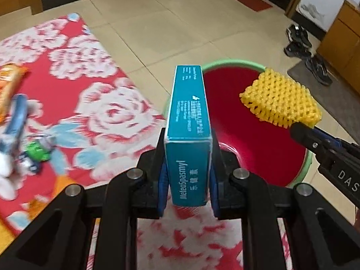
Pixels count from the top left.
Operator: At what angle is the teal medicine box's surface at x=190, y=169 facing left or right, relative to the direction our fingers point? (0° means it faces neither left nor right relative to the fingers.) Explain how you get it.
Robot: Normal (right, down, forward): (-0.04, 0.60, -0.80)
Fingers: (0.04, -0.50, 0.86)
Result: 0°.
